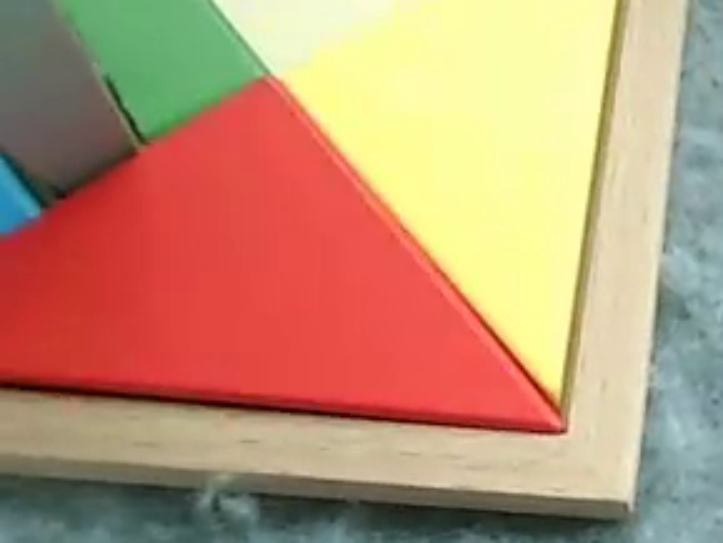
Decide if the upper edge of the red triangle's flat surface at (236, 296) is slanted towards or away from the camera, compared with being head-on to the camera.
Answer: Away from the camera.
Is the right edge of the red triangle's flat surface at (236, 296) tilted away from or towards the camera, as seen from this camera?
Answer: Towards the camera.
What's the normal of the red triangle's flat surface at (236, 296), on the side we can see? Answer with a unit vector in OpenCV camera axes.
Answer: (-0.20, -0.47, -0.86)
